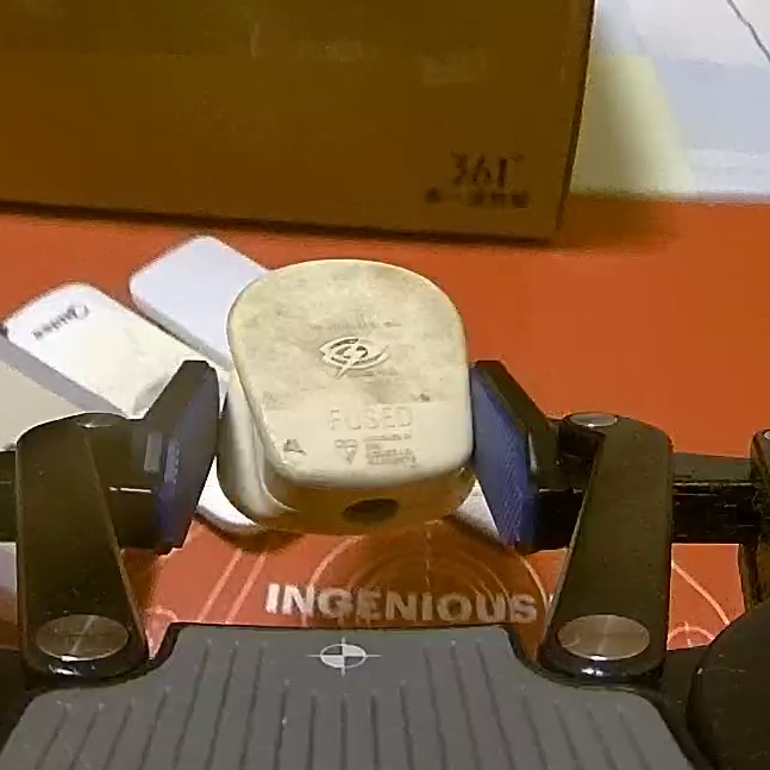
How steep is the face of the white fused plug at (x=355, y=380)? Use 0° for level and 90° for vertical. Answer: 9 degrees
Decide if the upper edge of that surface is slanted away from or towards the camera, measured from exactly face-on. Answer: away
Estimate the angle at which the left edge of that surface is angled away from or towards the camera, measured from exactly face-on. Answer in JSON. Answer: {"direction": "towards", "degrees": 6}
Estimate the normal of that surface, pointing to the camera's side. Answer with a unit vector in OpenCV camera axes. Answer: (0.11, -0.56, -0.82)
